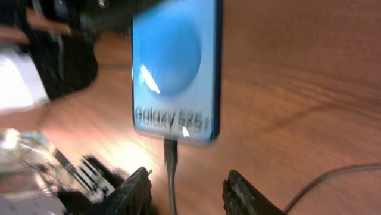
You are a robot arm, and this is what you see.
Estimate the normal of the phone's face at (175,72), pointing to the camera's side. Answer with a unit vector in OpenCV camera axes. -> (-0.57, 0.05, -0.82)
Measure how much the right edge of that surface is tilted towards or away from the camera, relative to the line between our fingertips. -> Towards the camera by 35°
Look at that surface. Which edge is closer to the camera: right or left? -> The right edge
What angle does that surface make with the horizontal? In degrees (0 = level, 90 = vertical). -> 15°
